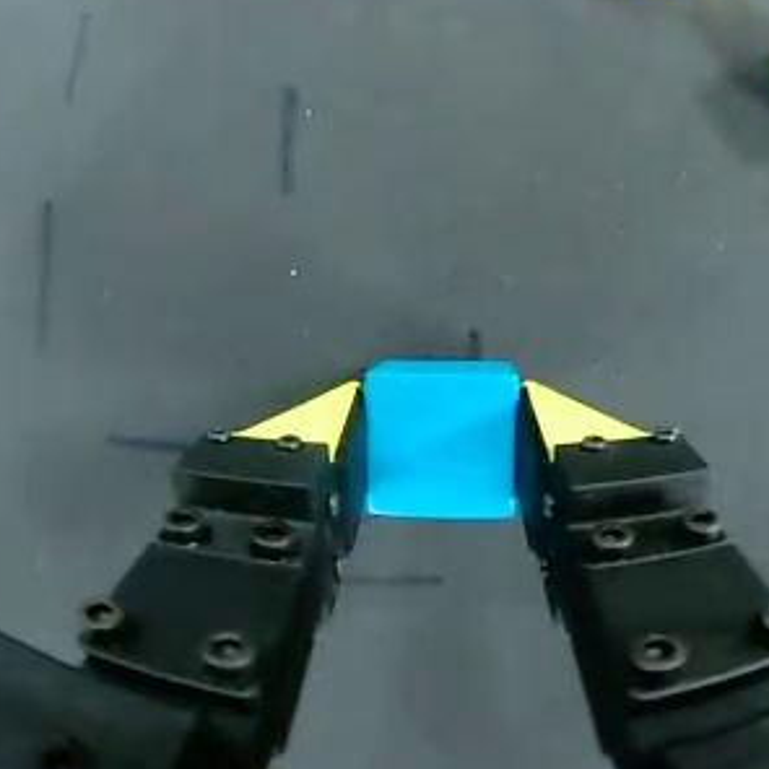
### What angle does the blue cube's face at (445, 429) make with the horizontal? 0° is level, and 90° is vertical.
12 degrees.

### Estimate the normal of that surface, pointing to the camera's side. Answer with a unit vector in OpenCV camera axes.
x=-0.19, y=-0.11, z=-0.97

